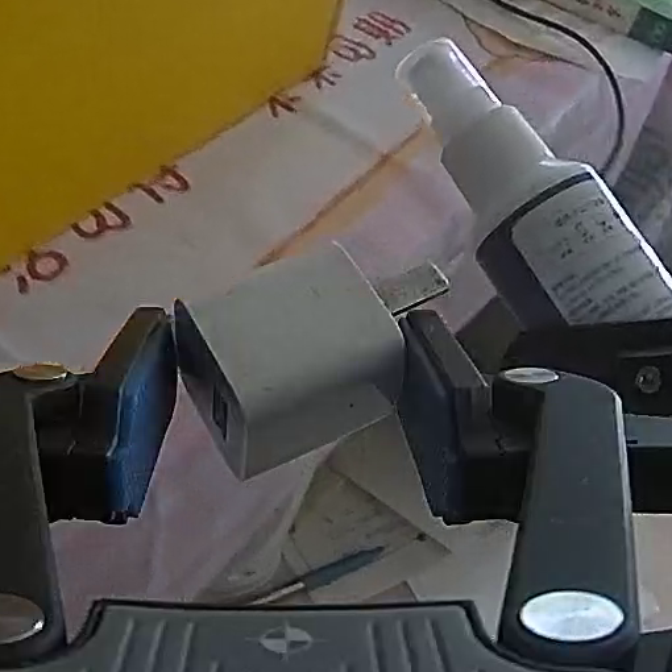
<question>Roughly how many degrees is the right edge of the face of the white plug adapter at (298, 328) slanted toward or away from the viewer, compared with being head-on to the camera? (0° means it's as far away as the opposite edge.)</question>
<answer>3° away</answer>
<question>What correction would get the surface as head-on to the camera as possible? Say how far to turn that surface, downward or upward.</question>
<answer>turn it 37° down</answer>
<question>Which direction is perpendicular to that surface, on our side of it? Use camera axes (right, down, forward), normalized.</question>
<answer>(0.07, -0.59, -0.80)</answer>
